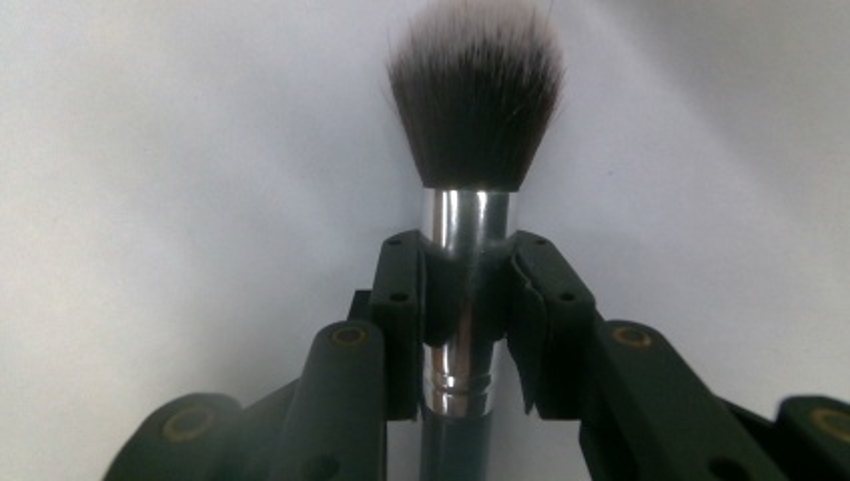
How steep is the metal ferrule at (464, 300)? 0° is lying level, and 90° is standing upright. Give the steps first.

Ends: upper (470, 190); lower (458, 417)
Axis, lower to upper (right, down, forward): (0.03, -0.98, -0.20)
Up: (-0.02, 0.18, -0.98)
Result: 1 degree

